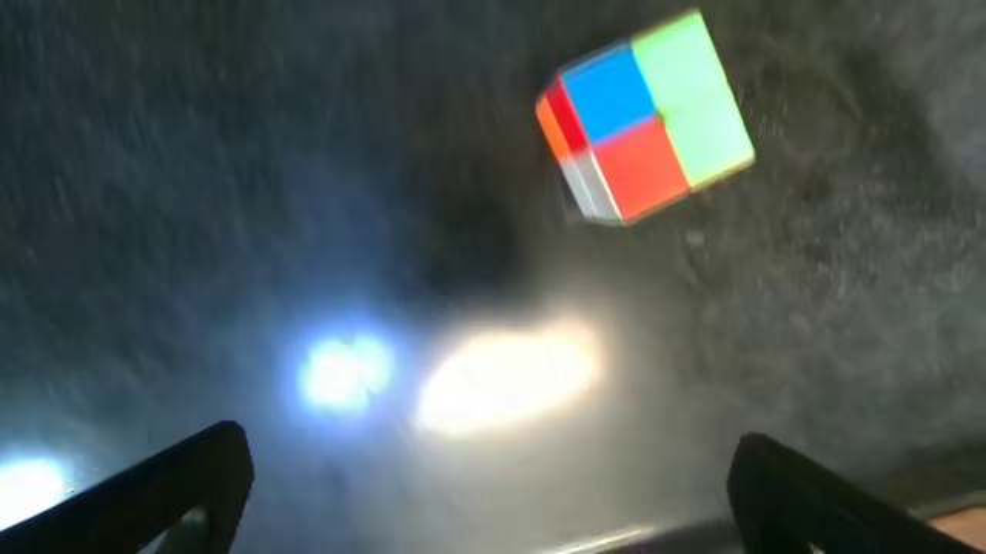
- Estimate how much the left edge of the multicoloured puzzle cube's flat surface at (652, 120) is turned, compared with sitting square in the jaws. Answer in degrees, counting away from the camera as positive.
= -3
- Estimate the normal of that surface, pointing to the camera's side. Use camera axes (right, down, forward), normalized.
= (0.05, 0.12, -0.99)
